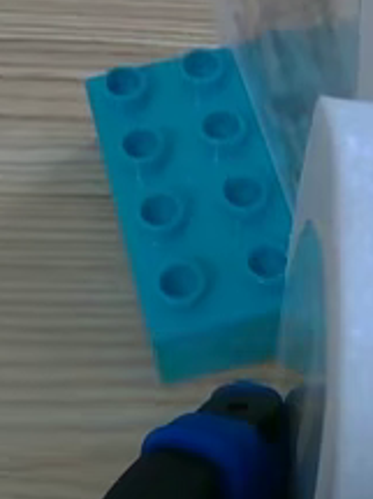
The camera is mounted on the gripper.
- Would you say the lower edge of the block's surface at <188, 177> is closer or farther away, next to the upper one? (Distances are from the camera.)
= Closer
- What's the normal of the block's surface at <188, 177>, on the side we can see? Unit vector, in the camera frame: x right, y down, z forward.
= (-0.16, -0.49, -0.86)
